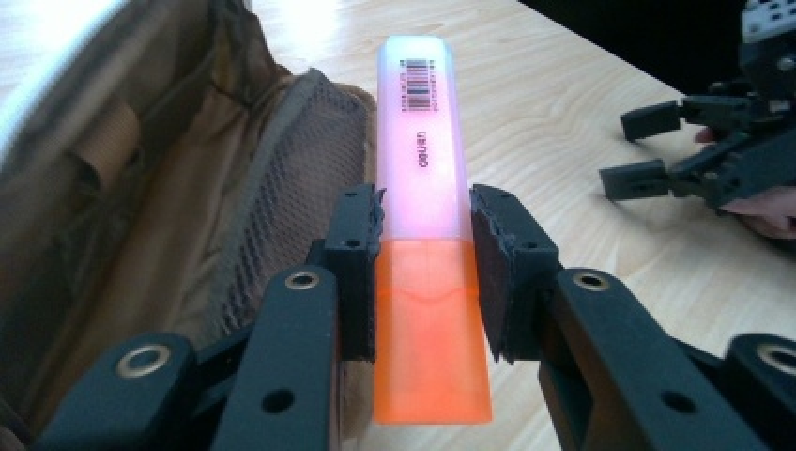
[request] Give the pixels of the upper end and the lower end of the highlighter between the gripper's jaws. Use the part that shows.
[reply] [414, 35] and [433, 424]
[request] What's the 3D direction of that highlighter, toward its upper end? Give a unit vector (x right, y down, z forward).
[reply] [-0.01, -0.89, 0.46]
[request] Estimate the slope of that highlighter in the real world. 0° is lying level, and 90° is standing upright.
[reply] 12°
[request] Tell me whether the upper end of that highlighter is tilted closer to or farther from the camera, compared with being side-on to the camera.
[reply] farther
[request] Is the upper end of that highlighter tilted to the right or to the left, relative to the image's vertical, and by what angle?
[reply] 3° left
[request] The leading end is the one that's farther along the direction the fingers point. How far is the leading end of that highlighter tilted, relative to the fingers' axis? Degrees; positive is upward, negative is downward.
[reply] 45
